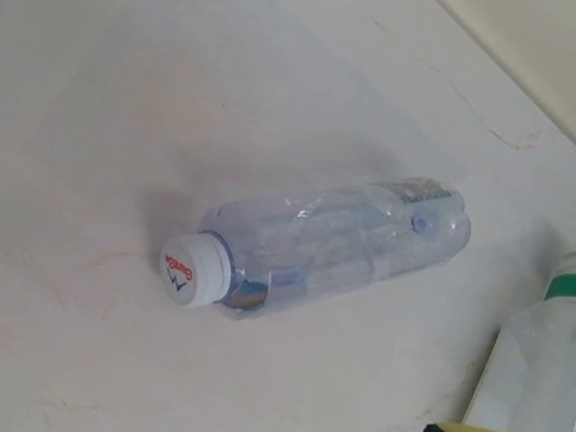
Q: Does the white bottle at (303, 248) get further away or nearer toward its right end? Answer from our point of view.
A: further away
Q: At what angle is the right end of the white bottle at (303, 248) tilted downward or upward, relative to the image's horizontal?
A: 12 deg up
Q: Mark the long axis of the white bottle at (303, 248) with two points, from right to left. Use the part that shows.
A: (467, 213) and (162, 278)
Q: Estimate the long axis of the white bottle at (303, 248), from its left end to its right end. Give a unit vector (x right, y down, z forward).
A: x=0.76, y=-0.14, z=0.64
